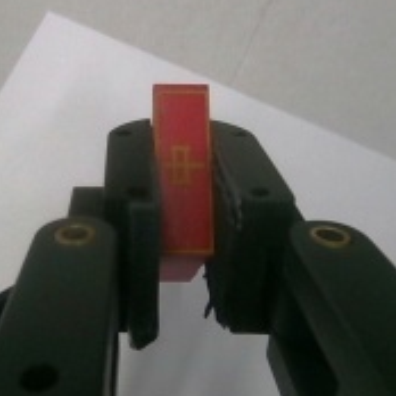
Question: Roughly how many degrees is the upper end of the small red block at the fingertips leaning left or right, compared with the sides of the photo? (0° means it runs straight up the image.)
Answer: 4 degrees left

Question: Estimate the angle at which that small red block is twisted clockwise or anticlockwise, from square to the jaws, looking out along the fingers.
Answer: 3 degrees anticlockwise

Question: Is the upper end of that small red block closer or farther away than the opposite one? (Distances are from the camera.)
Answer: Farther away

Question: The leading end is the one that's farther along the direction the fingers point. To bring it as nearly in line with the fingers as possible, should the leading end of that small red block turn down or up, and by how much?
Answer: Turn it 60 degrees down

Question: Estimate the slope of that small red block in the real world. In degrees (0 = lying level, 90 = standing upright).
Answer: 2 degrees

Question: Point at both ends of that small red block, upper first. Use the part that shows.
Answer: 178,83 and 191,280

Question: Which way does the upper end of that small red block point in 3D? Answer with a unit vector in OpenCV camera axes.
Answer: x=-0.07, y=-0.97, z=0.23

